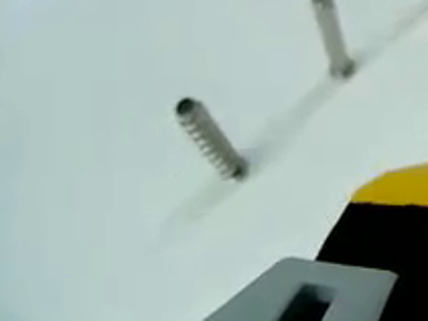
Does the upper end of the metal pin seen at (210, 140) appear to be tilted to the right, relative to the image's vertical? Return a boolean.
False
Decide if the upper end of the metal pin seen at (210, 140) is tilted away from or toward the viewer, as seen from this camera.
Toward.
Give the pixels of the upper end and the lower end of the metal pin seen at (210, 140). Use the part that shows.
(181, 100) and (241, 178)
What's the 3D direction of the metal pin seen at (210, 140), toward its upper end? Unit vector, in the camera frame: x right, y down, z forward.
x=-0.43, y=-0.48, z=-0.76
